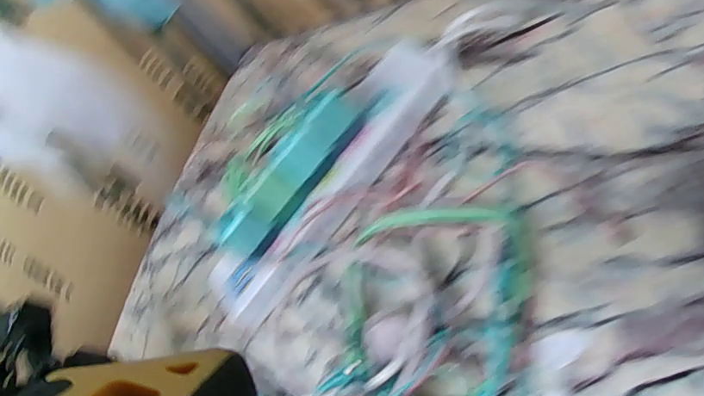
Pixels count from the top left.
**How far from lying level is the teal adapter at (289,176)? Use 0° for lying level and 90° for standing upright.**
1 degree

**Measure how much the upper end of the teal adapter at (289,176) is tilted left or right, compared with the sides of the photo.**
37 degrees right

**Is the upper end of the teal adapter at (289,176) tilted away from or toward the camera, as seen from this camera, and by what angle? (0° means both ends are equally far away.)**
5 degrees toward the camera

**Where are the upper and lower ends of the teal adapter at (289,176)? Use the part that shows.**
(351,97) and (231,254)

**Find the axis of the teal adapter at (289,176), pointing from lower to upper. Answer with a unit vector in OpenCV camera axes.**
(0.61, -0.79, -0.04)

